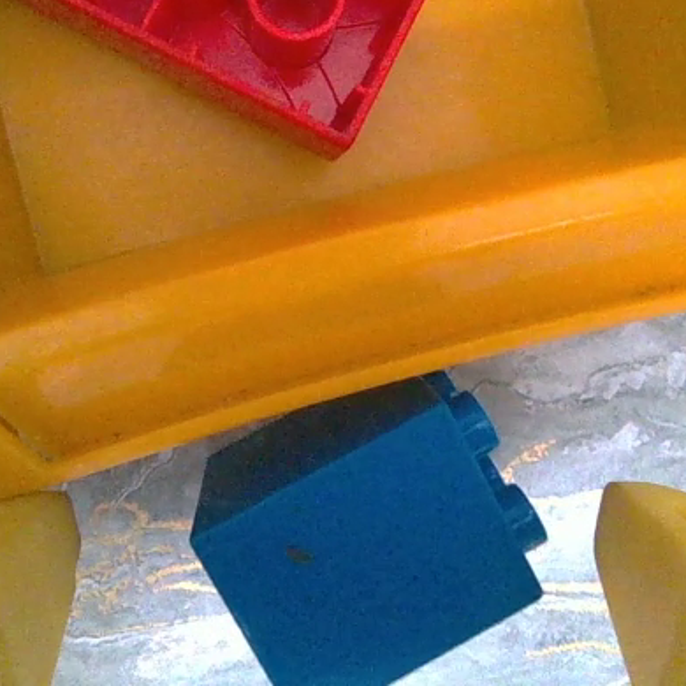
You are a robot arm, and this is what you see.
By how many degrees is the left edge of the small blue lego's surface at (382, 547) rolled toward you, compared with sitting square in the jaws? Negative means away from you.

5

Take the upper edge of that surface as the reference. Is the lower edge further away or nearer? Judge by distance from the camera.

Further away

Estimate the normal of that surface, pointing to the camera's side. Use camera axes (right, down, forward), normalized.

x=0.10, y=0.20, z=-0.97

